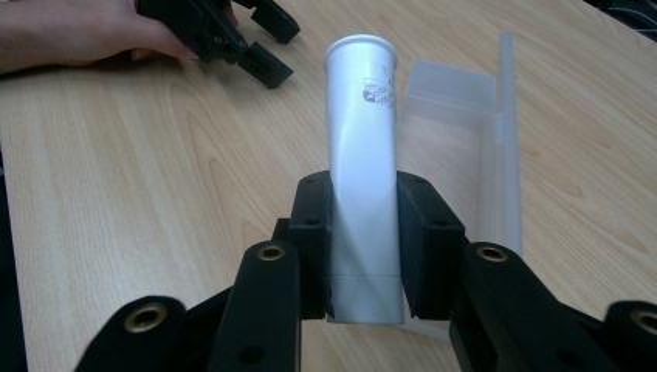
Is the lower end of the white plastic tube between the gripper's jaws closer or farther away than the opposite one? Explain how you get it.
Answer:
Ends: lower (x=368, y=323); upper (x=359, y=35)
Axis, upper to lower (right, down, forward): (0.00, 0.95, -0.32)
Result: closer
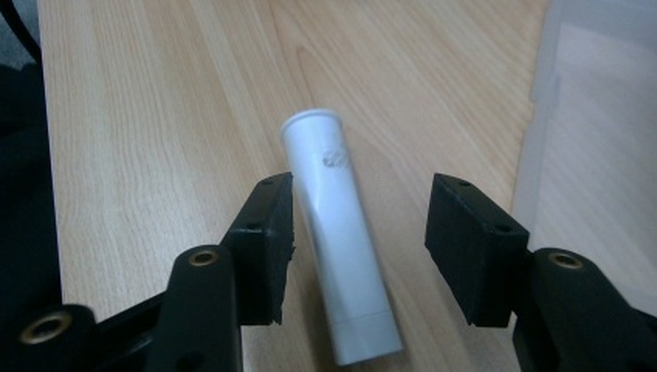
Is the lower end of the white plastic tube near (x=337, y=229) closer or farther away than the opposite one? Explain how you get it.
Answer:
Ends: lower (x=372, y=357); upper (x=304, y=111)
Axis, upper to lower (right, down, forward): (0.25, 0.91, -0.34)
Result: closer
